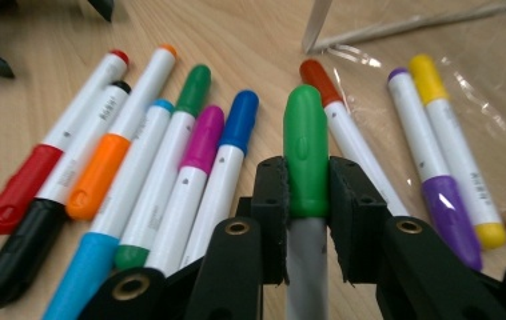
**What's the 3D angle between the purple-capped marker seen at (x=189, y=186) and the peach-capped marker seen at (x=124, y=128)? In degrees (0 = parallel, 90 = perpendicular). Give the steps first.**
Ends: upper (x=216, y=106); lower (x=160, y=275)
Axis, lower to upper (right, down, forward): x=0.18, y=-0.84, z=0.51
Other ends: upper (x=171, y=47); lower (x=73, y=218)
Other axis, lower to upper: x=0.17, y=-0.81, z=0.56
Result: 4 deg

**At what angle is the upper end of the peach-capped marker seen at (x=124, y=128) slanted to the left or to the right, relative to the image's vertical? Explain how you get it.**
Ends: upper (x=171, y=47); lower (x=73, y=218)
Result: right by 30 deg

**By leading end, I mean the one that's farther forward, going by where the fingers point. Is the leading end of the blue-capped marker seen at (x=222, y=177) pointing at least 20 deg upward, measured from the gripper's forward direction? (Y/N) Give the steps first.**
Ends: upper (x=252, y=91); lower (x=191, y=270)
Axis, lower to upper (right, down, forward): x=0.24, y=-0.83, z=0.51
Fingers: x=0.09, y=-0.31, z=0.95
Result: Y

